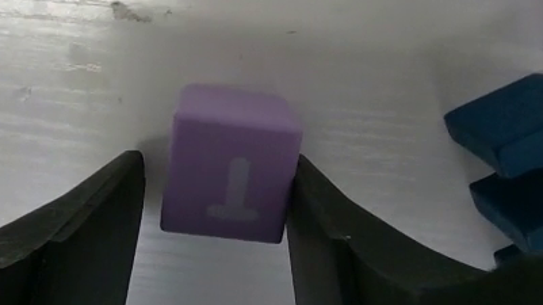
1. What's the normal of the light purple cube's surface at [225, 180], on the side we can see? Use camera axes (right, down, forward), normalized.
[0.12, 0.38, -0.92]
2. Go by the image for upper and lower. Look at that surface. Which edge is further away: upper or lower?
lower
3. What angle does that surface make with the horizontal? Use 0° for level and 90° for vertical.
3°
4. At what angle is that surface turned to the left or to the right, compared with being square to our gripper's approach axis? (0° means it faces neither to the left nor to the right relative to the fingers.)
right by 4°
